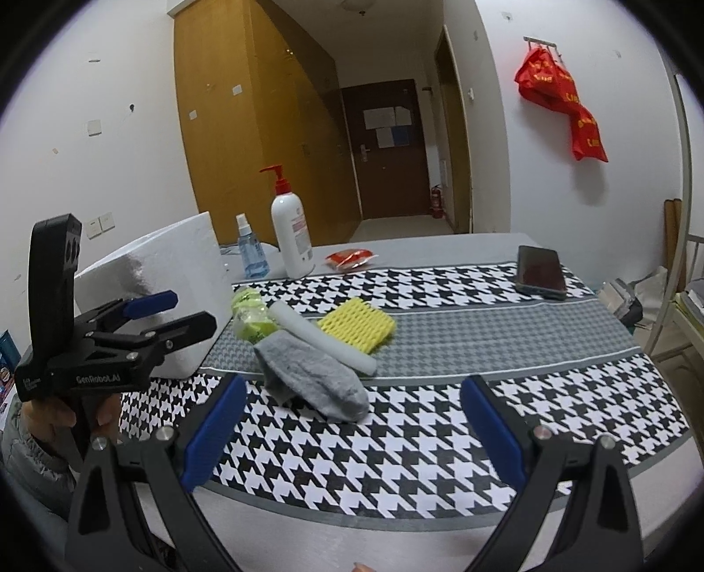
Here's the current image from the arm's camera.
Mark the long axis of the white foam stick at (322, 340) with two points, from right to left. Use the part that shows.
(375, 371) and (269, 307)
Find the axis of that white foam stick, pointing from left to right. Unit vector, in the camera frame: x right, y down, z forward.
[0.85, 0.52, 0.03]
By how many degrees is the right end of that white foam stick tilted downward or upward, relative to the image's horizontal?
down by 31°
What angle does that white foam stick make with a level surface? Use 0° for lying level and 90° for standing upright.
38°
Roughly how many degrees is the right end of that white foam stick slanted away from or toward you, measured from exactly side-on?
away by 2°
